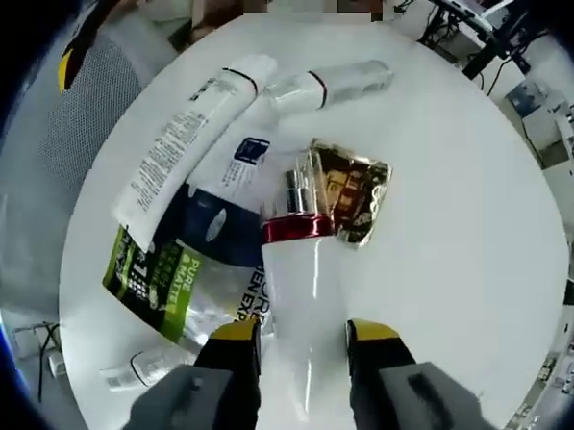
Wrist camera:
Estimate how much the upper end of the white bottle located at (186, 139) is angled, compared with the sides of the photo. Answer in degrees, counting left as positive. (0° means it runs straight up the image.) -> -37
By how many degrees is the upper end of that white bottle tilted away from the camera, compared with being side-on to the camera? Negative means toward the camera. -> 6
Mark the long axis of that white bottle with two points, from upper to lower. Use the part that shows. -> (270, 55) and (130, 243)
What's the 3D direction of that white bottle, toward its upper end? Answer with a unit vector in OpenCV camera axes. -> x=0.56, y=-0.83, z=0.06
